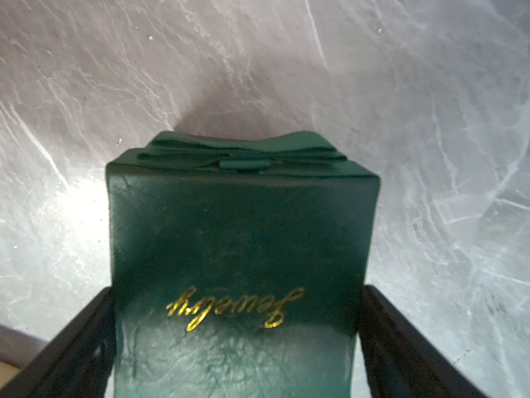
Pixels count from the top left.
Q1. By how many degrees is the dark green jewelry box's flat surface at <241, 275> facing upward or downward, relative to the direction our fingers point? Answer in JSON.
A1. {"direction": "up", "degrees": 18}

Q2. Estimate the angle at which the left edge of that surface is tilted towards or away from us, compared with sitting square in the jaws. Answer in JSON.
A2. {"direction": "towards", "degrees": 3}

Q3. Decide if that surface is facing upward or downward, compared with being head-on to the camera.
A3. down

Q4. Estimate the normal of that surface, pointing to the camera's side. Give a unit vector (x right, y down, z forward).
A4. [0.13, 0.33, -0.93]

